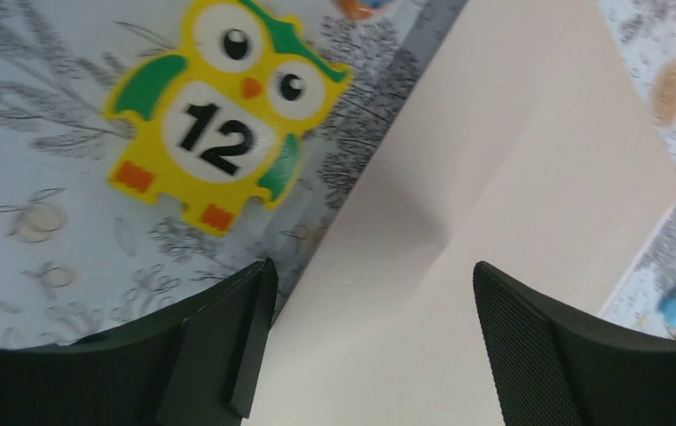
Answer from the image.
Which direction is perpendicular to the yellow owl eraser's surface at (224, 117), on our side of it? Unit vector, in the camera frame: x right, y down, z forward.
[0.31, 0.32, -0.90]
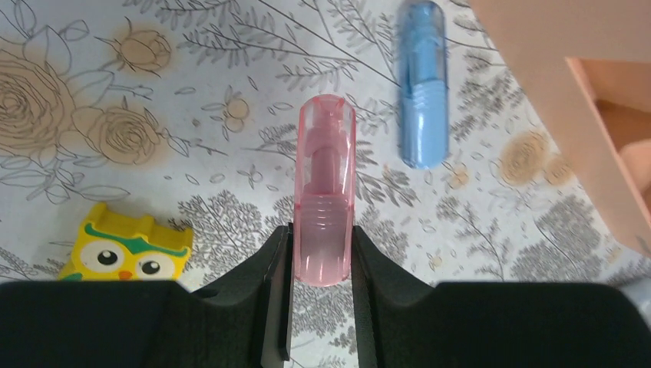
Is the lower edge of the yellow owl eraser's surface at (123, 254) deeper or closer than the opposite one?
deeper
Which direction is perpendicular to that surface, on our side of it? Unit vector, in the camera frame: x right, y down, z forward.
[0.28, 0.38, -0.88]
